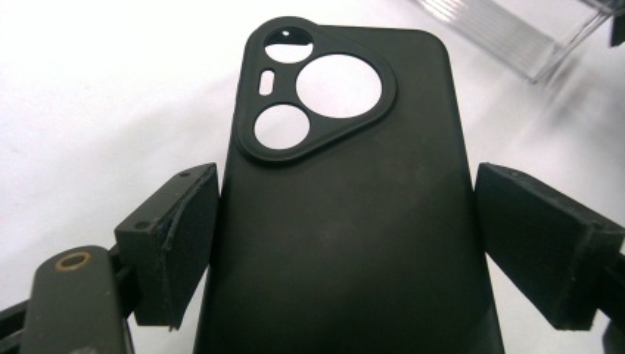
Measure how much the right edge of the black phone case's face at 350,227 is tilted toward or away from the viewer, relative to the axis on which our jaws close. 2° toward the viewer
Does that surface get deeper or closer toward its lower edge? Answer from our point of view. closer
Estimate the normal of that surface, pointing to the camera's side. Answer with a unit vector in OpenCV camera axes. (-0.03, -0.35, -0.94)
